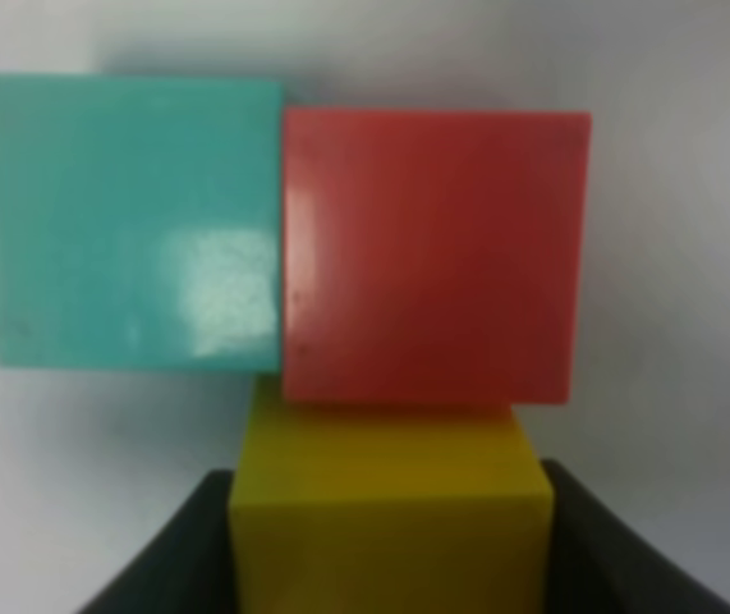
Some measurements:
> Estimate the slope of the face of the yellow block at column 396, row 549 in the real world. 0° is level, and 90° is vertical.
8 degrees
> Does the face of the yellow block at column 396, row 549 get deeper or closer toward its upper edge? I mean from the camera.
Closer
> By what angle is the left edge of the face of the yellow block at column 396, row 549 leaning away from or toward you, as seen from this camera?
8 degrees toward
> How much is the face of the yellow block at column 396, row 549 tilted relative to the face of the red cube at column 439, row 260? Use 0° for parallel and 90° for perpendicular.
7 degrees
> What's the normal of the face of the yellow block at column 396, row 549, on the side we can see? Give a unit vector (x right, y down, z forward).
(0.09, 0.26, -0.96)
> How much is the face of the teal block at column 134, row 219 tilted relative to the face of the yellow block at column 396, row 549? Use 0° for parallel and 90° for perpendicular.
8 degrees
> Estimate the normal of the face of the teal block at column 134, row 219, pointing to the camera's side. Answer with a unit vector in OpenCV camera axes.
(0.01, 0.15, -0.99)
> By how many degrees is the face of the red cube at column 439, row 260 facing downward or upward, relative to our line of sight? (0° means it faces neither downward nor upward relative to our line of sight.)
6 degrees down
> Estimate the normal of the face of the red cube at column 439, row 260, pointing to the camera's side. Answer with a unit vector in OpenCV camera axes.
(0.01, 0.17, -0.99)
